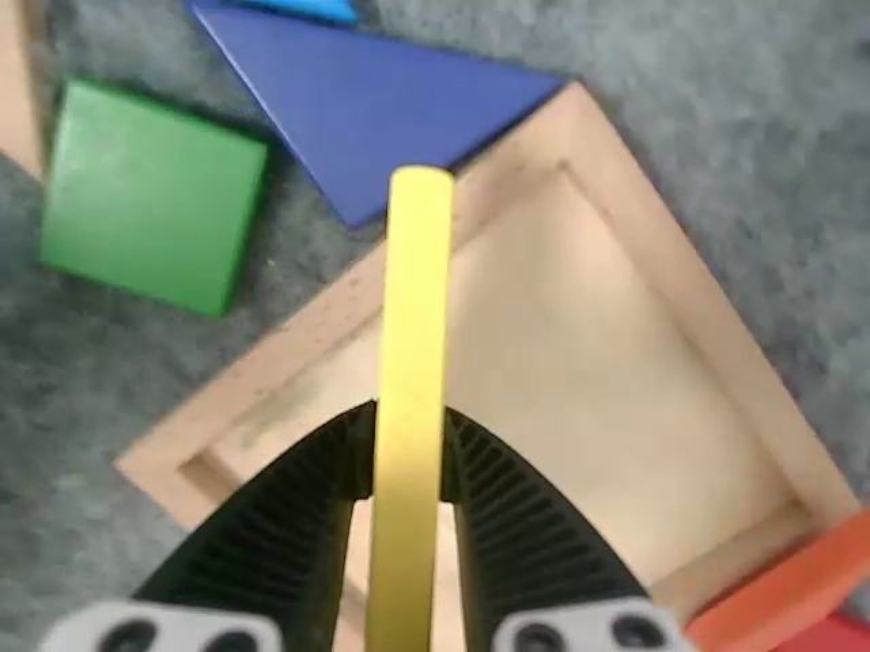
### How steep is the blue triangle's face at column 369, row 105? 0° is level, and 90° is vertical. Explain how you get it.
Normal (right, down, forward): x=0.01, y=0.31, z=-0.95
Up: x=0.00, y=0.34, z=-0.94
Result: 2°

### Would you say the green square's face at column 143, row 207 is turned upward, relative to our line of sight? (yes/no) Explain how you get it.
Normal (right, down, forward): x=0.01, y=0.34, z=-0.94
Result: No

